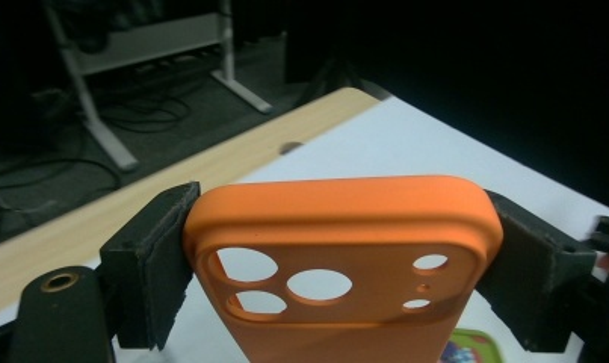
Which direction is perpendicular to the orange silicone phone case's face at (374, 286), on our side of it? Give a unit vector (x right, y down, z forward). (-0.04, 0.65, -0.76)
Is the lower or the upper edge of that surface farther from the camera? Lower
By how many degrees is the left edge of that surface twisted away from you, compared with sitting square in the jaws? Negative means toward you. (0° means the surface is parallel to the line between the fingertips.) 3
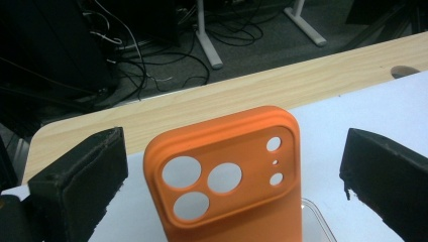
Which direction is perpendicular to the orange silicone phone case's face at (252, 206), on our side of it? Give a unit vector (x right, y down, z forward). (0.25, 0.35, -0.90)
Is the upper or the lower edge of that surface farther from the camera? Lower
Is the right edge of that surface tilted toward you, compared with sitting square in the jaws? No
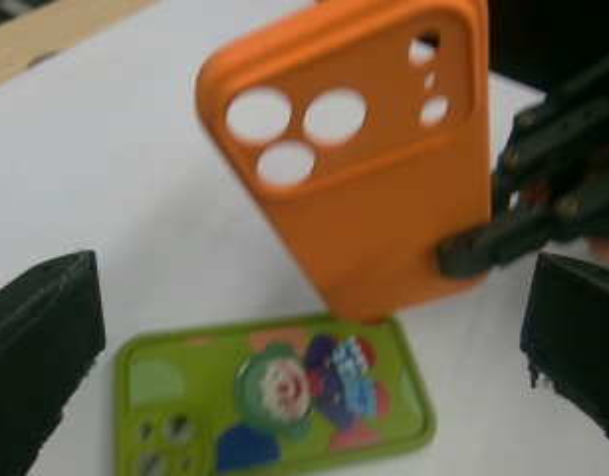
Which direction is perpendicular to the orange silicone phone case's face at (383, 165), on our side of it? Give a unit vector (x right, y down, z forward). (0.16, 0.78, -0.61)
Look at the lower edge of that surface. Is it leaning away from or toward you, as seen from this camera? Away
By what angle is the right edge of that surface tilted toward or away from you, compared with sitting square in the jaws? 7 degrees away
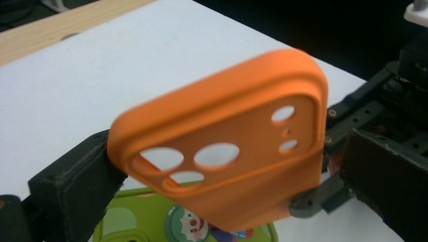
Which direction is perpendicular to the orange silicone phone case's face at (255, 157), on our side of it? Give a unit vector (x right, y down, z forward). (0.20, 0.73, -0.65)
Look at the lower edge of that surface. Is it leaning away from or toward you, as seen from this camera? Away
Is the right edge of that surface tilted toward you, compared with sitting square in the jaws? No
